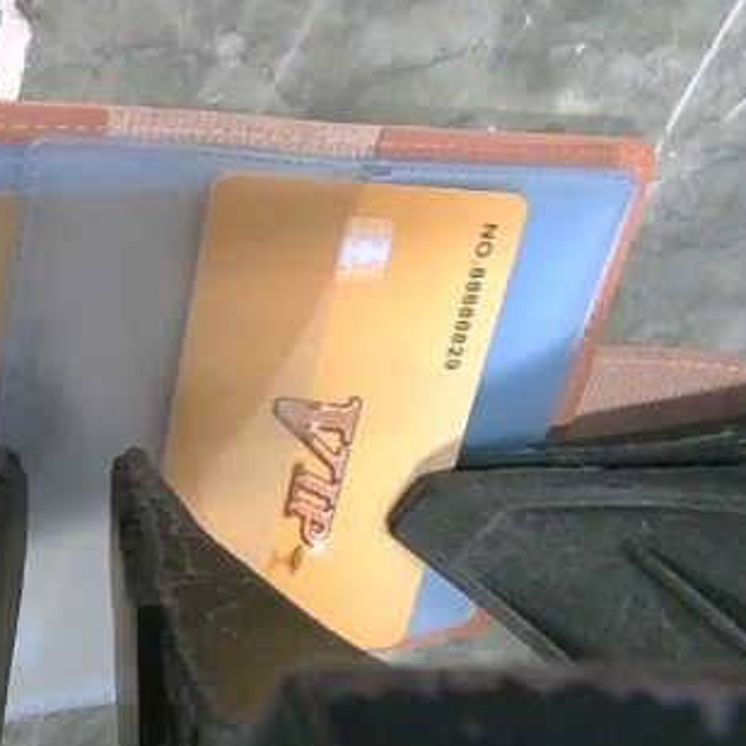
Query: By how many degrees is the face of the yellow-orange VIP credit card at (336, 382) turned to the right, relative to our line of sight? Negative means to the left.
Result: 35
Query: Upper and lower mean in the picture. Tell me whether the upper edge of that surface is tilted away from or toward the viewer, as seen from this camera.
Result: Toward
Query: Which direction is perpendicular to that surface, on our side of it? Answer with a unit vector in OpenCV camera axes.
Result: x=0.56, y=0.39, z=-0.73
